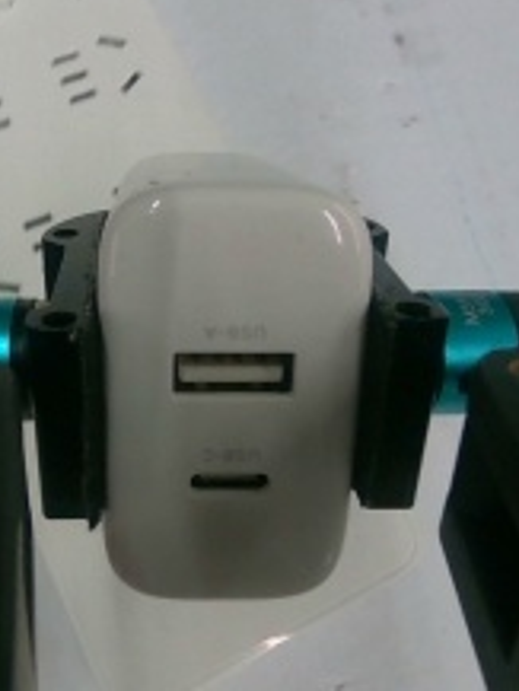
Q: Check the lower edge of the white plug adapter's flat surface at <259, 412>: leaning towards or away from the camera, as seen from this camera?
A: Away.
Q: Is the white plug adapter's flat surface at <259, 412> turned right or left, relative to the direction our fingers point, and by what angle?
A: 5° right.
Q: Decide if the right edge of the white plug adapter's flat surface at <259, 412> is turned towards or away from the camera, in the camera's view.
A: Away.
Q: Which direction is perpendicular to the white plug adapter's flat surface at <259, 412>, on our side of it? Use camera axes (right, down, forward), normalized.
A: (0.23, 0.28, -0.93)
